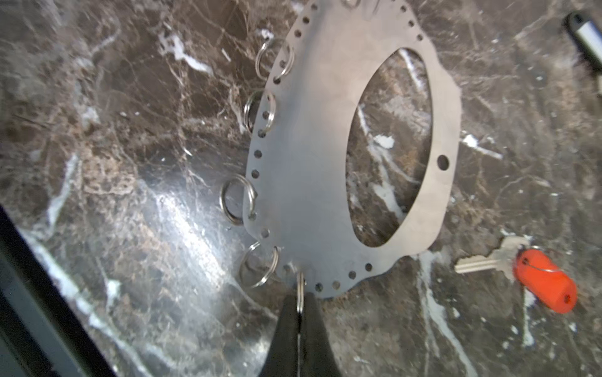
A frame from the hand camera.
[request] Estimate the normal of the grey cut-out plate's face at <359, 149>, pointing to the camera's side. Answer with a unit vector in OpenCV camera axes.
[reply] (0.14, -0.05, -0.99)
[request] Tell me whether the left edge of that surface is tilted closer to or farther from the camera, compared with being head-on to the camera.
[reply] Closer
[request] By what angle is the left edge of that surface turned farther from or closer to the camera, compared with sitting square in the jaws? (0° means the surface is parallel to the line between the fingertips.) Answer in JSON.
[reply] {"direction": "closer", "degrees": 8}
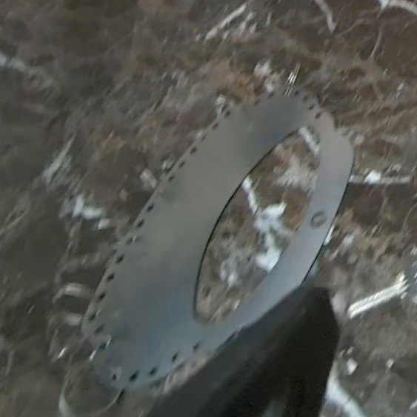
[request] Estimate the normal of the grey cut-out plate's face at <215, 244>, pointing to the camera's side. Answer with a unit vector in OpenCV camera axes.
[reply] (-0.47, -0.48, -0.74)
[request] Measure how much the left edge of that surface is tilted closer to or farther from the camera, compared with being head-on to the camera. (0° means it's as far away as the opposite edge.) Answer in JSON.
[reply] {"direction": "farther", "degrees": 31}
